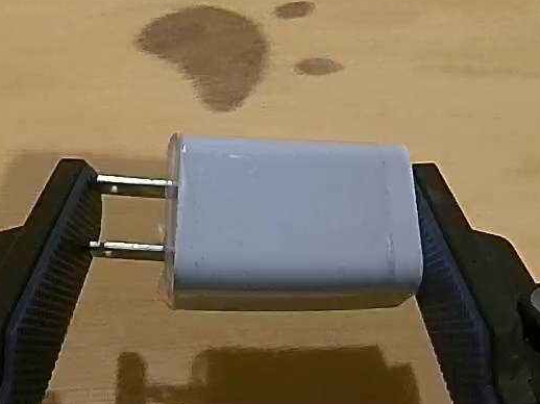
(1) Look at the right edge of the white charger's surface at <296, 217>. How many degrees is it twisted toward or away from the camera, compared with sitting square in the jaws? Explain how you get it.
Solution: Normal (right, down, forward): (0.11, -0.36, -0.93)
Line between the fingertips: (1.00, 0.00, 0.05)
Result: 3° away from the camera.
